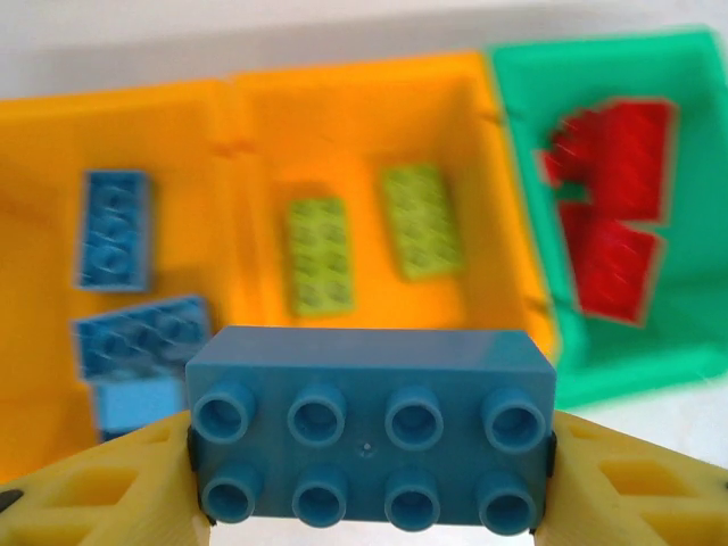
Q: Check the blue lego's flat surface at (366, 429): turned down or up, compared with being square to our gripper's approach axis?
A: Up.
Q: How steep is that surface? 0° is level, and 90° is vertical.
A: 24 deg.
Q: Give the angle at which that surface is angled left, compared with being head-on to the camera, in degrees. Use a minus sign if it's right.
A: 4
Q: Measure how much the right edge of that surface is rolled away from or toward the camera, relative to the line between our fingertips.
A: 3 deg toward.
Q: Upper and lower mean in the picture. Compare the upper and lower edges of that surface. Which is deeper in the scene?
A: Lower.
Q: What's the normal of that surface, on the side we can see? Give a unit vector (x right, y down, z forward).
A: [-0.06, 0.20, -0.98]
